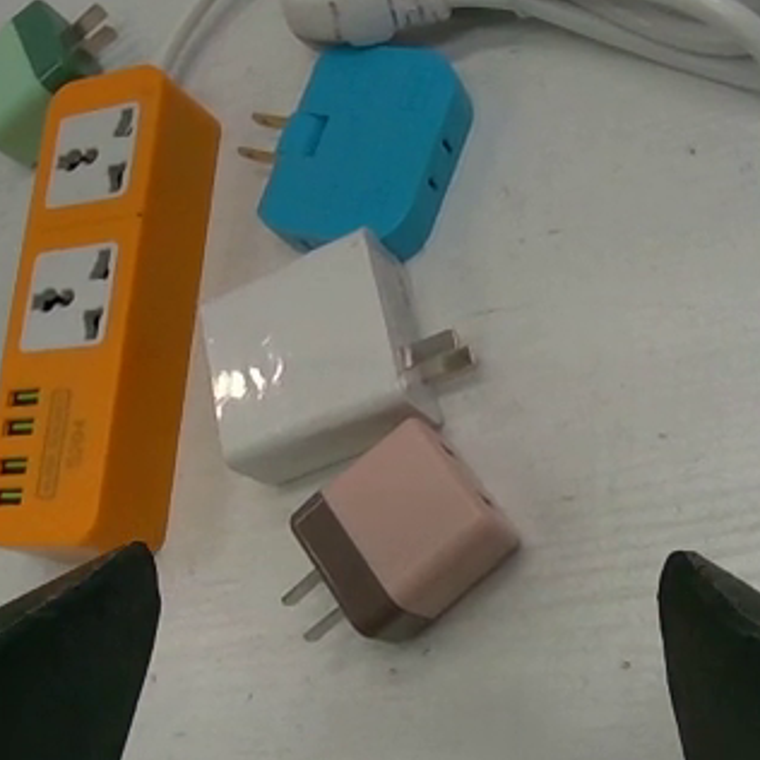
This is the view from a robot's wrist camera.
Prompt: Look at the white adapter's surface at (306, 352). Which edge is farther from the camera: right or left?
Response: the left edge

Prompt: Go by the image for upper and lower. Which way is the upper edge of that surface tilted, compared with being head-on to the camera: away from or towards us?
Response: away from us

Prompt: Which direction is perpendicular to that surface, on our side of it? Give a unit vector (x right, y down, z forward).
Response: [-0.41, -0.32, -0.86]

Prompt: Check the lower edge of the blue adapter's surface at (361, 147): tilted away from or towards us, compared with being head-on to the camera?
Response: towards us

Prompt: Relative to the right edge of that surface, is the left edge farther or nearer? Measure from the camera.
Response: farther

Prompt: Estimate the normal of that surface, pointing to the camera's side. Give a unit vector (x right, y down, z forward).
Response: [-0.45, -0.32, -0.84]

